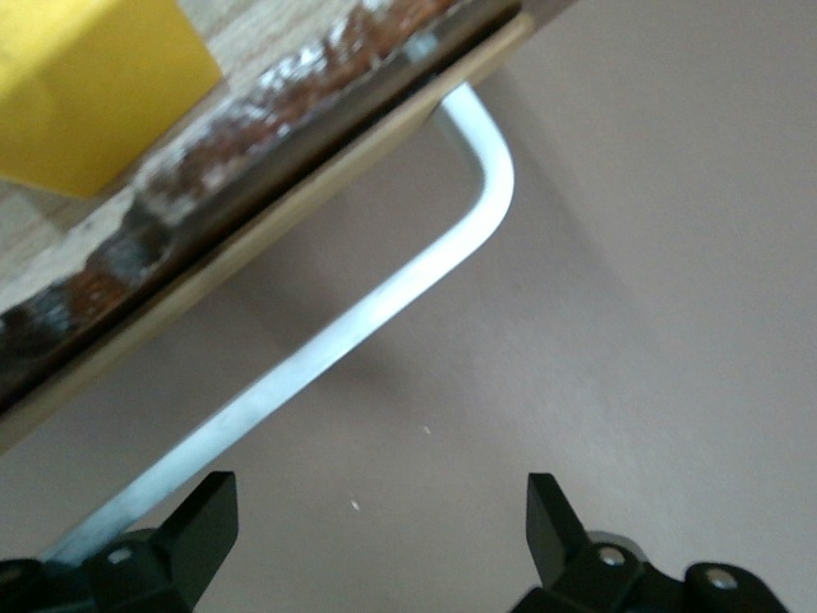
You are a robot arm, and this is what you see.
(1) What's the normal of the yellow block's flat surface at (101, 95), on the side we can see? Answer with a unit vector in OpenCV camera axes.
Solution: (0.65, 0.75, 0.12)
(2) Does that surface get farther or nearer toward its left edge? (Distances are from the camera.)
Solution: Nearer.
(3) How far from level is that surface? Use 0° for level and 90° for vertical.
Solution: 89 degrees.
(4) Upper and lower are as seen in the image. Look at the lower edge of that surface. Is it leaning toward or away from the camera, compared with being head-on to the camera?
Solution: Away.
